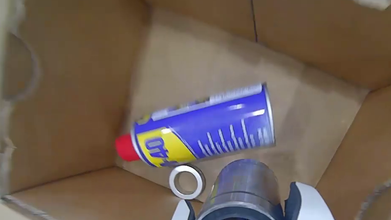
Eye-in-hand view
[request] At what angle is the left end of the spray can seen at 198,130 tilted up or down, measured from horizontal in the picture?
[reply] 14° down
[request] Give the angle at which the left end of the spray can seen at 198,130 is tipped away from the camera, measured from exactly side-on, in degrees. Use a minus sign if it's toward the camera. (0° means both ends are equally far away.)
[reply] 21
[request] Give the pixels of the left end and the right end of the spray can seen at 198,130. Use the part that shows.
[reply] 117,151 and 272,112
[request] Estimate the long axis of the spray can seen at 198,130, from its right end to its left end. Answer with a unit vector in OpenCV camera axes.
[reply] (-0.91, 0.27, 0.30)
